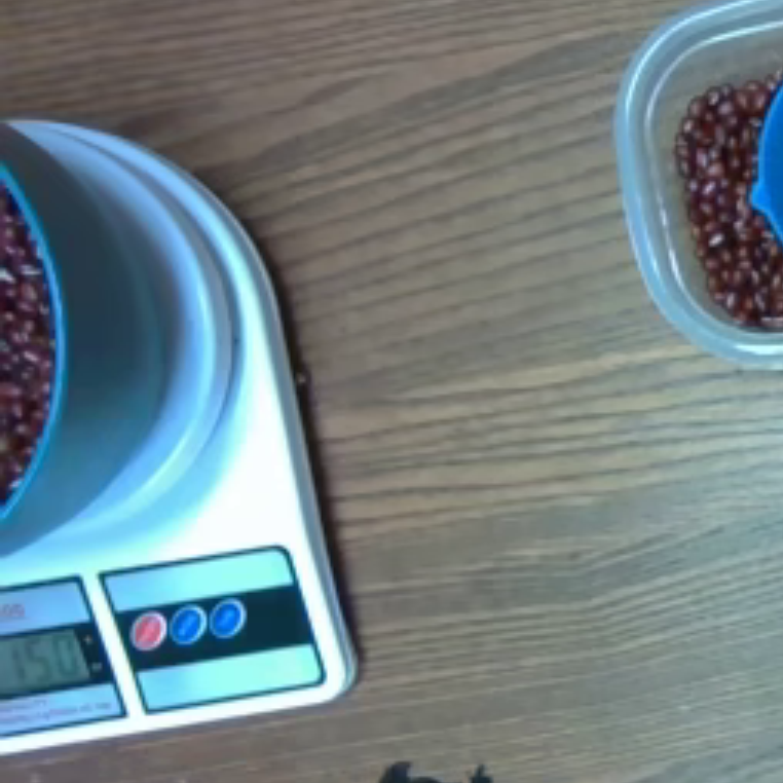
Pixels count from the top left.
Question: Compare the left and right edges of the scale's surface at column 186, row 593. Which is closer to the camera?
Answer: right

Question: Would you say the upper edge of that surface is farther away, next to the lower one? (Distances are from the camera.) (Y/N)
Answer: N

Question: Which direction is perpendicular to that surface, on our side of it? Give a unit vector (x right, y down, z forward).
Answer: (-0.45, 0.08, -0.89)

